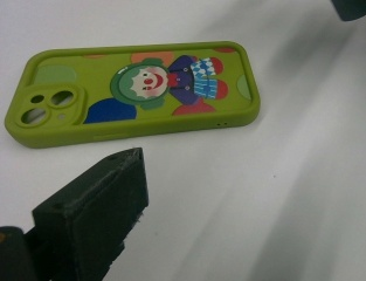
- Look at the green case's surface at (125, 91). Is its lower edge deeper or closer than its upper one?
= closer
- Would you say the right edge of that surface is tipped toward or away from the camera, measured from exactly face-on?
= toward
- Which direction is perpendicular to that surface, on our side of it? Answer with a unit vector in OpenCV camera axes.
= x=-0.11, y=-0.55, z=-0.82
